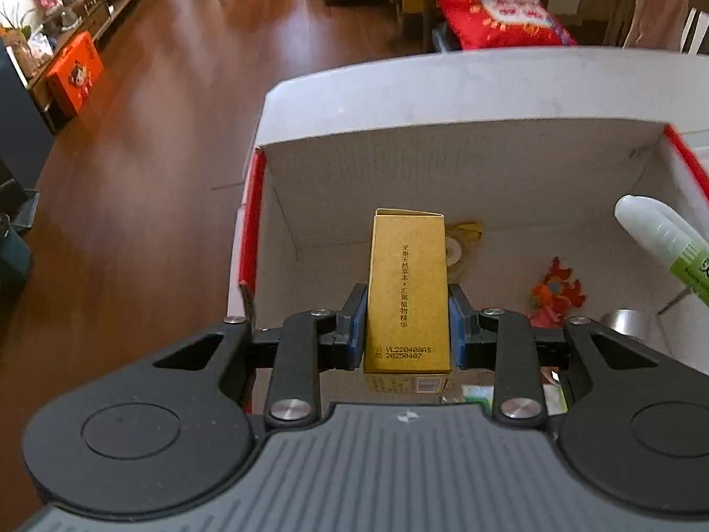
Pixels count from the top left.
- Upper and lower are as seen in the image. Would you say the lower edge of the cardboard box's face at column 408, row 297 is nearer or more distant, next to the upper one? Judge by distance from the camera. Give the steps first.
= Normal (right, down, forward): (-0.11, -0.46, -0.88)
Result: Nearer
